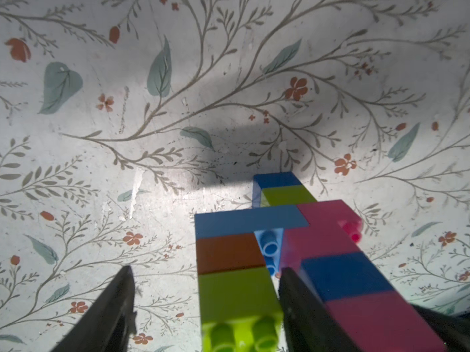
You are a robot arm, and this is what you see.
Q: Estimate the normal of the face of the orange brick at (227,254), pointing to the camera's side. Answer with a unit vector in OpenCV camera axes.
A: x=0.03, y=-0.85, z=-0.52
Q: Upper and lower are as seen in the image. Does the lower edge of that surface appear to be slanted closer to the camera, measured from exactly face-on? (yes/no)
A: yes
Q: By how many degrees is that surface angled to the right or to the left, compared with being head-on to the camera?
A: 1 deg right
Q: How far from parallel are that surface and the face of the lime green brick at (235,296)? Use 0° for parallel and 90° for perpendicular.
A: 0 deg
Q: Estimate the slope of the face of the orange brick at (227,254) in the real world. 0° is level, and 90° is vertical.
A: 87 deg
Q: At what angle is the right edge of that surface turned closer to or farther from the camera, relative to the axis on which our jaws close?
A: 1 deg closer
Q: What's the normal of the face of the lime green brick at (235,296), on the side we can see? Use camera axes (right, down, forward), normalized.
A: x=0.03, y=-0.85, z=-0.52
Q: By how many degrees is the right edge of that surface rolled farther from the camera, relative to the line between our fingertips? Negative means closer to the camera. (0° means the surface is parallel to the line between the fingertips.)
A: -1
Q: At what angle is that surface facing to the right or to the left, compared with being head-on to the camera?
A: 2 deg right
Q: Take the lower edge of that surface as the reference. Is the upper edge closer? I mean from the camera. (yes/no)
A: no
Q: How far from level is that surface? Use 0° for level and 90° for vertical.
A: 87 deg
